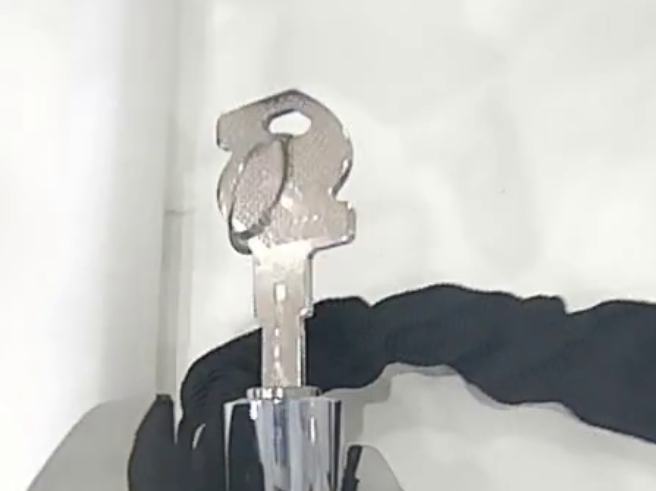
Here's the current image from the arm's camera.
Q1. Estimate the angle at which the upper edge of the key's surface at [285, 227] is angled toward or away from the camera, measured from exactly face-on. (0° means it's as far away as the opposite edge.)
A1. Away by 23°.

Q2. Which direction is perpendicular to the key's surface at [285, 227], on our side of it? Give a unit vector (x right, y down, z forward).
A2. [0.03, -0.38, -0.93]

